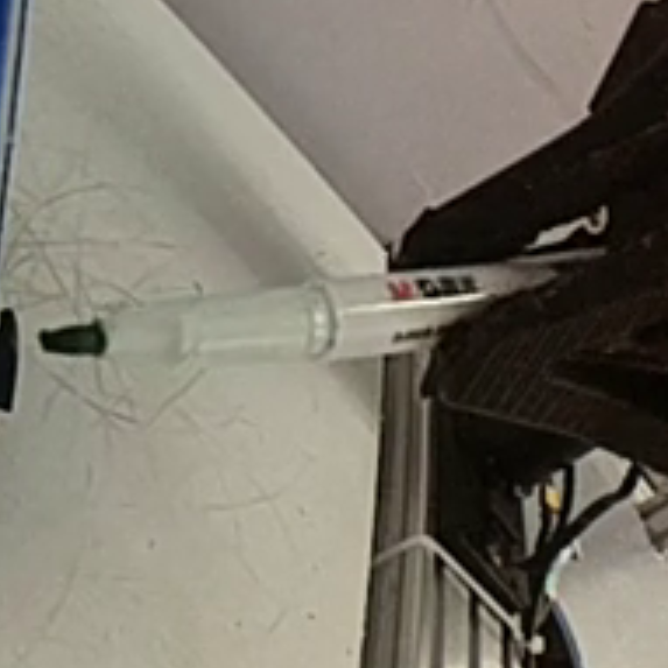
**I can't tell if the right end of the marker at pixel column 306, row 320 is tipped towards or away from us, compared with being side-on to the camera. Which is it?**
away

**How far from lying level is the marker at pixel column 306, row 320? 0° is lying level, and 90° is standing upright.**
30 degrees

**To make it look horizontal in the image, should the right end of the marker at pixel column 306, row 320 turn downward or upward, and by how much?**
turn it 7 degrees down

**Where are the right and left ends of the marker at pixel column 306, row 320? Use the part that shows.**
column 570, row 282 and column 40, row 350

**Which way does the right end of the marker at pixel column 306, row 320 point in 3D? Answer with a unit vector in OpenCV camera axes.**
x=0.83, y=-0.10, z=0.55

